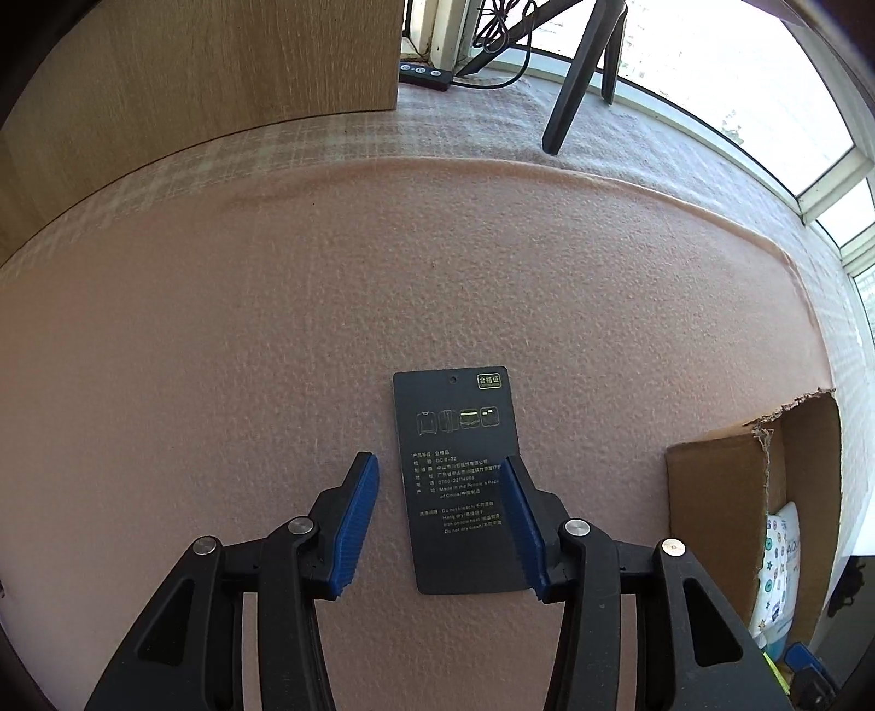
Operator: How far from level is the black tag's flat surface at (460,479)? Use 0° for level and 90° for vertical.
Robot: 1 degree
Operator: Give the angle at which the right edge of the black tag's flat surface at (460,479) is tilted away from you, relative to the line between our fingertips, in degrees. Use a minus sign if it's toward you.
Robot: 6
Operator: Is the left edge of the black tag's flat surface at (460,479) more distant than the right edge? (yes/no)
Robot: no
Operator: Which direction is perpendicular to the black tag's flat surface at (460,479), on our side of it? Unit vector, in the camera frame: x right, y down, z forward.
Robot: [0.11, -0.32, -0.94]
